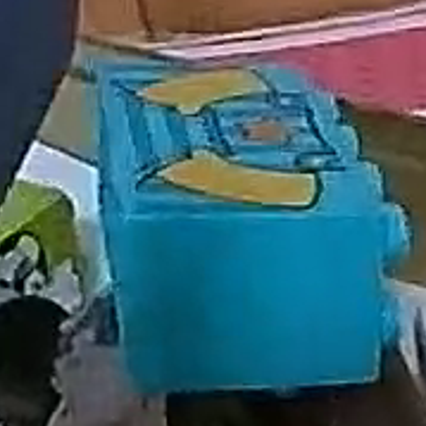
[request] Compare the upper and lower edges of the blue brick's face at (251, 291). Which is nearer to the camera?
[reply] The upper edge.
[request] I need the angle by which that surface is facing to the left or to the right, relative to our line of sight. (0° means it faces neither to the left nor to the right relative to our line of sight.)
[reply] 8 degrees to the right.
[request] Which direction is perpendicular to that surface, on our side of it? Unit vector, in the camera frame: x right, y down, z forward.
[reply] (0.09, 0.46, -0.89)
